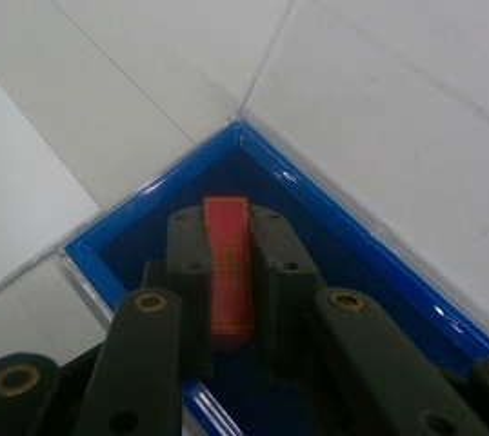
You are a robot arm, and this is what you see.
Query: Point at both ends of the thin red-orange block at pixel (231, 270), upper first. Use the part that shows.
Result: (226, 195) and (237, 349)
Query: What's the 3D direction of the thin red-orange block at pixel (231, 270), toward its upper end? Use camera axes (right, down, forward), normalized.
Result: x=-0.08, y=-0.90, z=0.42
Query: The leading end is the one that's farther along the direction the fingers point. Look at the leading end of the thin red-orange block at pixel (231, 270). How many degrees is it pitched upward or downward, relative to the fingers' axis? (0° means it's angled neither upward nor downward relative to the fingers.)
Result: Upward by 48 degrees
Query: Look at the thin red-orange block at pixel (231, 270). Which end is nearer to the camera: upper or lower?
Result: The lower end
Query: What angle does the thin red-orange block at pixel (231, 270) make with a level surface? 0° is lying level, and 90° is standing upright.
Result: 0 degrees
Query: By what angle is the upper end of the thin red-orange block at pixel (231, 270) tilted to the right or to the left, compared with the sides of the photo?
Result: To the left by 4 degrees
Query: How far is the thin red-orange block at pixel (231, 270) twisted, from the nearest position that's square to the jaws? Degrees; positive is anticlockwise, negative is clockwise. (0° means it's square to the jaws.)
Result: 2
